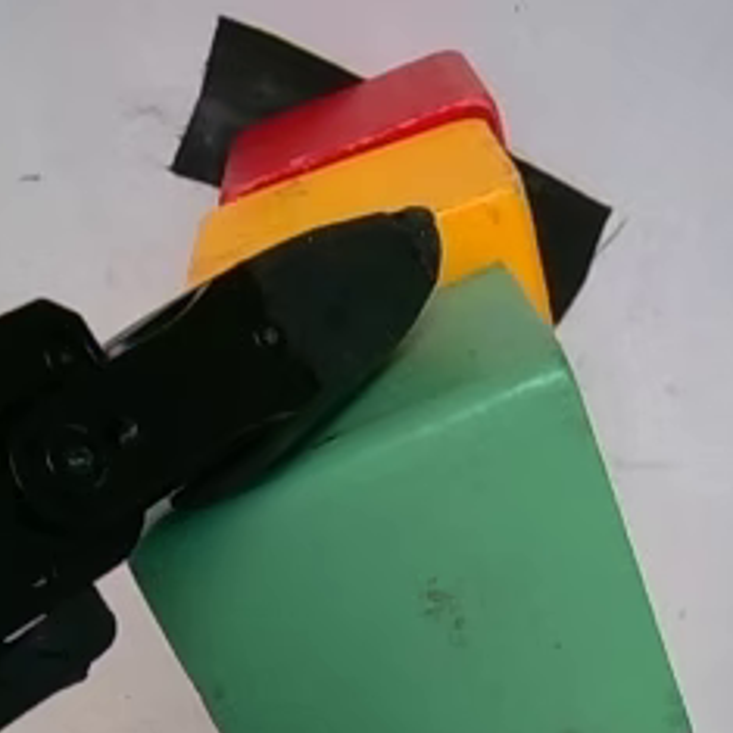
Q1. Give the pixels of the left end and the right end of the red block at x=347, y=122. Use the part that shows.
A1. x=213, y=171 and x=488, y=70

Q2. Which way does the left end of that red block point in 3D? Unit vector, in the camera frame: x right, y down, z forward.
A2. x=-0.95, y=0.27, z=0.13

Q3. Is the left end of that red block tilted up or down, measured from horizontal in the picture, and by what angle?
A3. down by 20 degrees

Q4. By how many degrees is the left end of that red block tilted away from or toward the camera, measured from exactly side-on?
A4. away from the camera by 6 degrees

